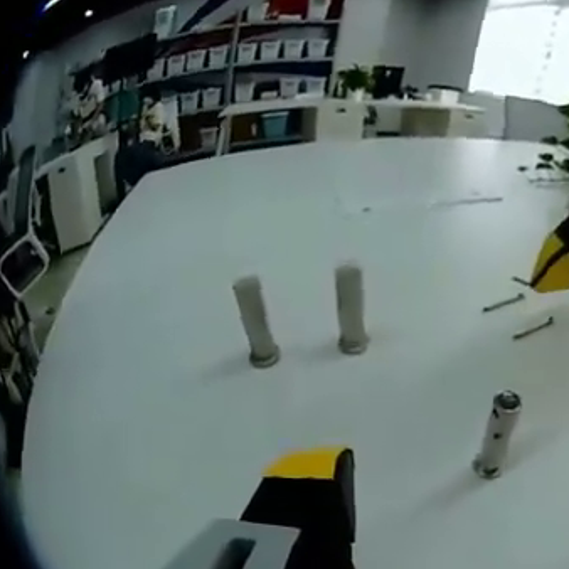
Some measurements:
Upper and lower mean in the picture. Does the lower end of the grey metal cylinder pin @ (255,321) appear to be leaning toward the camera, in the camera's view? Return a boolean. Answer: False
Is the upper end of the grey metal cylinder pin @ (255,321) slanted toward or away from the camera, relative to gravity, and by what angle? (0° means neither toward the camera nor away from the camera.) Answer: Away by 2°
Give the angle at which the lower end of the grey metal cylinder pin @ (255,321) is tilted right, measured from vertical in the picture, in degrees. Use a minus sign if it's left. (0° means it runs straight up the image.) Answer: 14
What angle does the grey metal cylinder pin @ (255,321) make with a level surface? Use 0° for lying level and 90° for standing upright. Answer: 88°
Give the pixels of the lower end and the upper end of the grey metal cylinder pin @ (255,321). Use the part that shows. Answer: (268,366) and (245,276)
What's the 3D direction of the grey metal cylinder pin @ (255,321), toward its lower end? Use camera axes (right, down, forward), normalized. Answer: (0.15, 0.86, 0.48)
